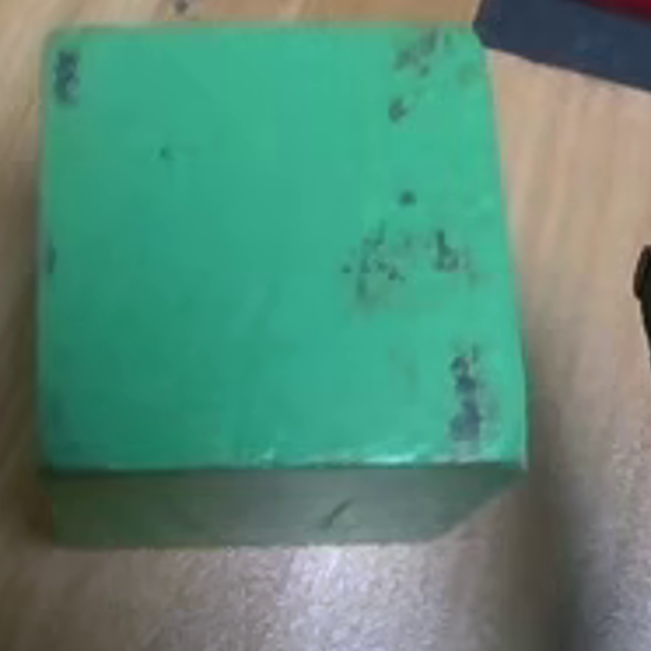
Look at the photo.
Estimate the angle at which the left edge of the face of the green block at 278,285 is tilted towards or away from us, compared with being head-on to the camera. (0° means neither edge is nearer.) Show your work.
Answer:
Normal (right, down, forward): [0.10, -0.30, -0.95]
Result: 4 degrees towards us
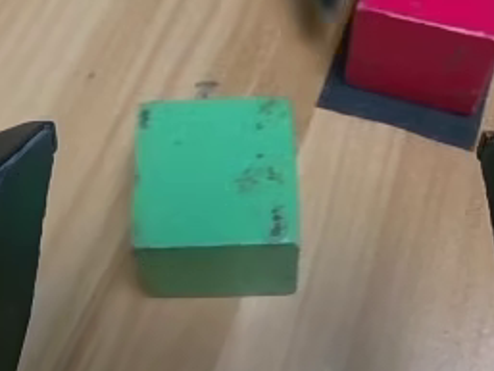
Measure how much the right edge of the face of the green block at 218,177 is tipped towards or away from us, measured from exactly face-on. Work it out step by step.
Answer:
Normal (right, down, forward): [-0.05, -0.41, -0.91]
Result: 5 degrees towards us
